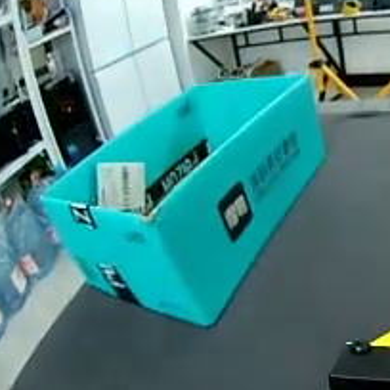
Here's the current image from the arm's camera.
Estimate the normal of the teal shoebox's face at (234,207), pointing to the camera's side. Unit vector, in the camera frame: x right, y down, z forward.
(0.71, 0.04, -0.70)
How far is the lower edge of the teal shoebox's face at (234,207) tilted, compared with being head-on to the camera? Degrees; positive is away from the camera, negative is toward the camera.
4
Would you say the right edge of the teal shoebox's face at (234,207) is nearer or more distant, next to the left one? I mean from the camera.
more distant
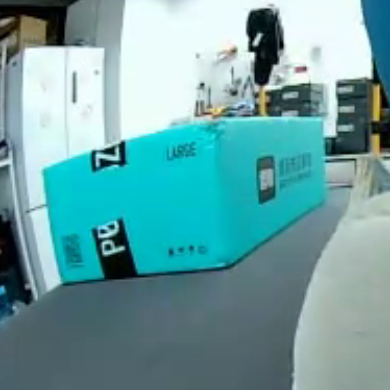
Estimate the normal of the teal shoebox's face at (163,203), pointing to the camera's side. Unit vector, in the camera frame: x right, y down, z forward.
(-0.50, 0.18, -0.85)
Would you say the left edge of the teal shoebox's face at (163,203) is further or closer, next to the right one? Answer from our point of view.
further
